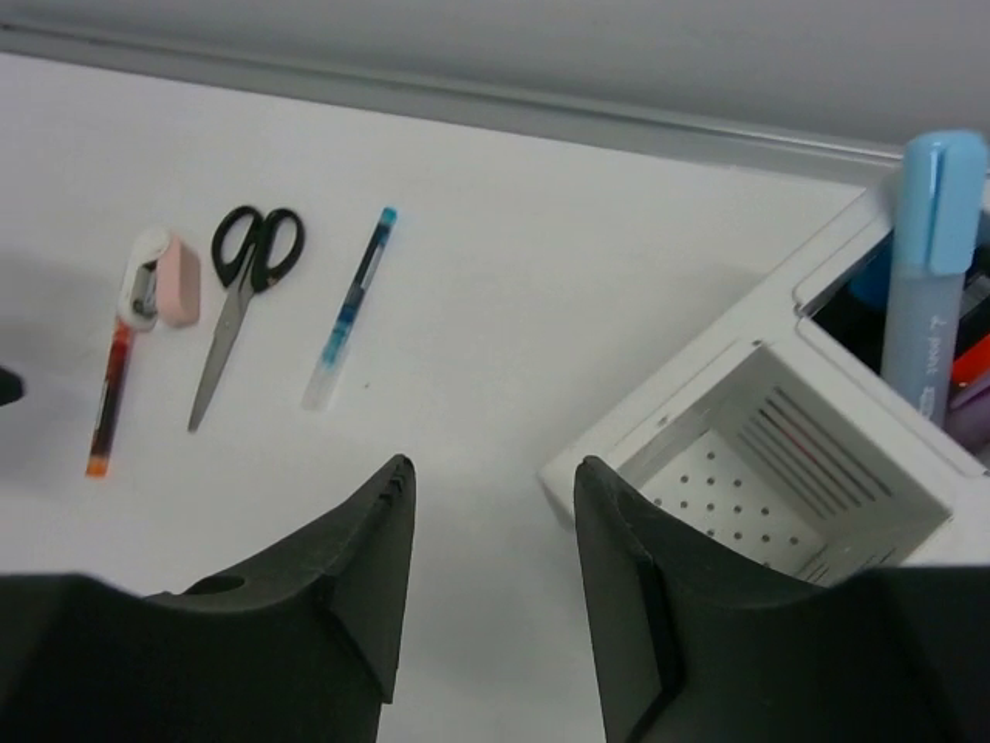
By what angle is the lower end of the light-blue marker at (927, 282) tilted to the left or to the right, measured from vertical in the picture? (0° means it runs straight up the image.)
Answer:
4 deg left
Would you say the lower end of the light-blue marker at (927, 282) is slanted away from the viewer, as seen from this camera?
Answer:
yes
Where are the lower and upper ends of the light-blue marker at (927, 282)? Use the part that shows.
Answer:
(916, 422) and (939, 131)
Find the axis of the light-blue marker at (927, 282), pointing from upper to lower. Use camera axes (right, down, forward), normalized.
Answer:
[0.14, 0.95, 0.29]
